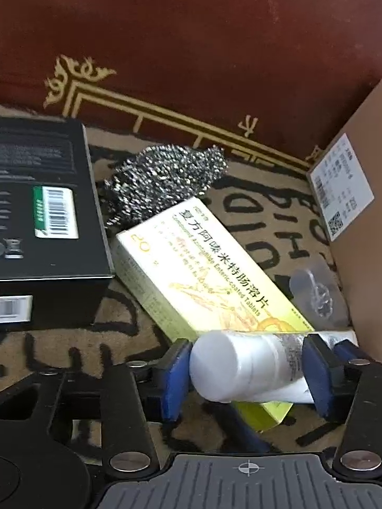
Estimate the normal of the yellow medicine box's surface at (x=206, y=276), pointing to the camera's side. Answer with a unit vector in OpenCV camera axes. [0.39, -0.58, -0.71]
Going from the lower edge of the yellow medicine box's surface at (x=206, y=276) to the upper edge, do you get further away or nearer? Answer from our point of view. further away
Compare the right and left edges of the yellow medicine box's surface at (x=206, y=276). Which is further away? right
